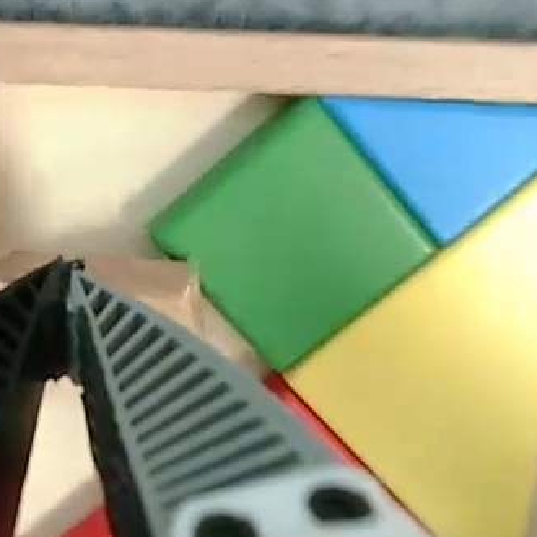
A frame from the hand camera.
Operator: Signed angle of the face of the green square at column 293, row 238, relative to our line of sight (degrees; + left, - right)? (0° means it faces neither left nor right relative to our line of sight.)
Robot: -14
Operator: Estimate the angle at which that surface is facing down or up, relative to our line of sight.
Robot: down by 17°
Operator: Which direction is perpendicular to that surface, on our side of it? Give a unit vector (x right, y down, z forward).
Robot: (0.19, 0.33, -0.92)
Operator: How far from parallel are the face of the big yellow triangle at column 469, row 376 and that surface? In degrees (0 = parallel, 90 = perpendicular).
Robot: 2°
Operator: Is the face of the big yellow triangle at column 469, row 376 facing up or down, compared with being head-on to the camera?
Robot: down
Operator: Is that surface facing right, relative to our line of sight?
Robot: yes
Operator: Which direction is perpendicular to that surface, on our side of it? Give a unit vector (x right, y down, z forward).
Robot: (0.22, 0.34, -0.91)
